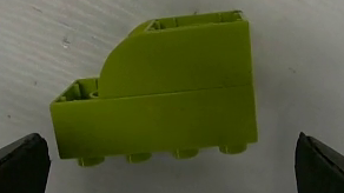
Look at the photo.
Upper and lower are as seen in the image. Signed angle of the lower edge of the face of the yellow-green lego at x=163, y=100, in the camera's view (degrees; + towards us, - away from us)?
-15

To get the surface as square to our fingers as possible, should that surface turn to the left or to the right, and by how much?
Turn it 2 degrees to the right.

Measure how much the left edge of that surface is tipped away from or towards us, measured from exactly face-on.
5 degrees away from us.

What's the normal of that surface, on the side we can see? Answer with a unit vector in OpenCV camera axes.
[-0.07, 0.26, -0.96]

